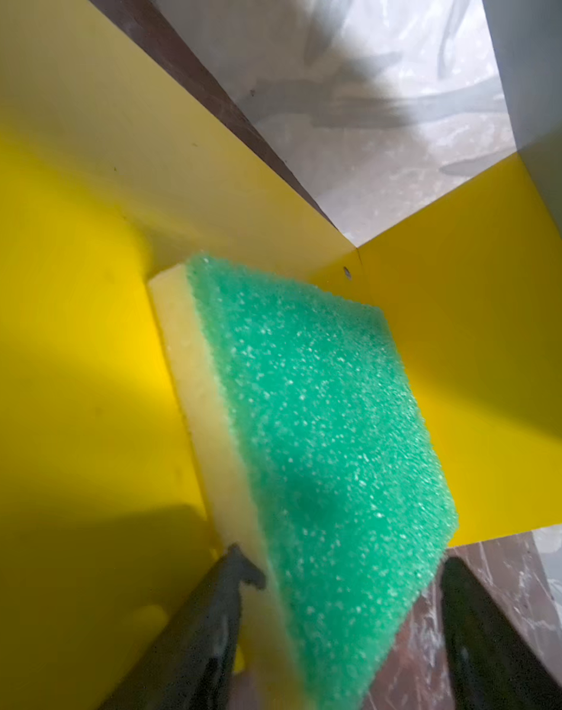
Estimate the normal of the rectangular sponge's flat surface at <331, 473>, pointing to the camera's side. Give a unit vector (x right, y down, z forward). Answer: (0.75, -0.37, -0.55)
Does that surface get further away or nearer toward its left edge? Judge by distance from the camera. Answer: nearer
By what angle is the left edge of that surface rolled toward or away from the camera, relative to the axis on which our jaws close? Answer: 55 deg toward
